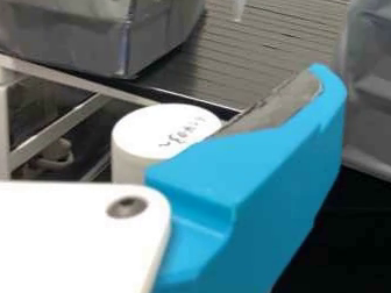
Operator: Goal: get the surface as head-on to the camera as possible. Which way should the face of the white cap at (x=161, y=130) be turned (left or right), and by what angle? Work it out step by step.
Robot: Normal (right, down, forward): x=0.00, y=-0.81, z=-0.58
Result: Turn it right by 3 degrees.
